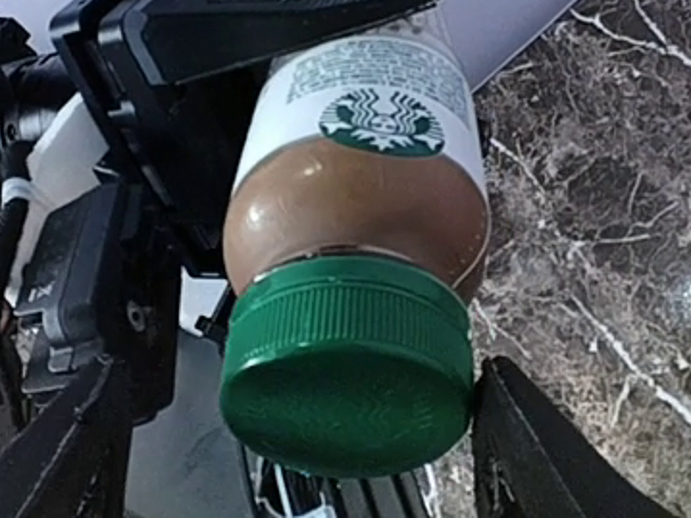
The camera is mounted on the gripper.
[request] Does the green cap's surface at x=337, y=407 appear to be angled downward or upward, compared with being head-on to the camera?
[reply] down
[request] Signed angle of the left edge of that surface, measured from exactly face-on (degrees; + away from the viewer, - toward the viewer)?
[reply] 6
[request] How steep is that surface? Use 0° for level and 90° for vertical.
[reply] 72°
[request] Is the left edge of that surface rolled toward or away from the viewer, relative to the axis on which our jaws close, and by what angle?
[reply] away by 6°
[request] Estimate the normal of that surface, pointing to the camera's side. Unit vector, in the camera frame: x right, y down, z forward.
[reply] x=-0.05, y=0.62, z=-0.79
